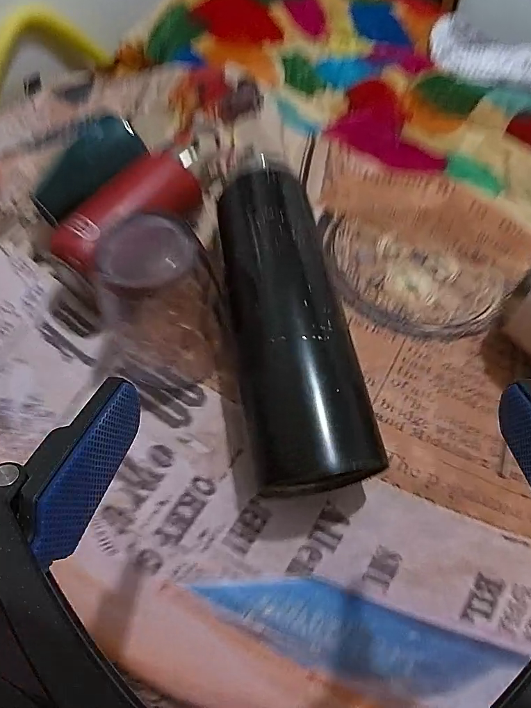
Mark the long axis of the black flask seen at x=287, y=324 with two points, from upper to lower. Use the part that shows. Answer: x=254, y=156 and x=324, y=491
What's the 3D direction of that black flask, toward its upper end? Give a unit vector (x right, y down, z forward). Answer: x=-0.16, y=-0.90, z=0.42
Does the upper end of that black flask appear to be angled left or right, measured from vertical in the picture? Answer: left
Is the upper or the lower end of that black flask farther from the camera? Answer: the upper end
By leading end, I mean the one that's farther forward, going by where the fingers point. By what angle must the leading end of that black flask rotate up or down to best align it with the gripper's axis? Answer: turn it 39° down
